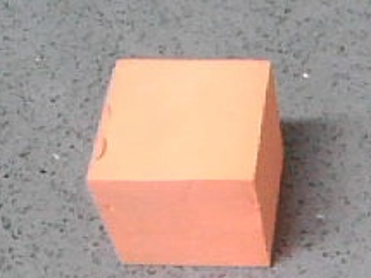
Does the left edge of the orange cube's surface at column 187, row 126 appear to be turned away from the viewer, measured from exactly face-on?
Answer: Yep.
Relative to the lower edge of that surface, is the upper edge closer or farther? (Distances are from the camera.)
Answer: Farther.
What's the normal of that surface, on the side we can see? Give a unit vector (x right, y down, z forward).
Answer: (-0.18, -0.63, -0.76)
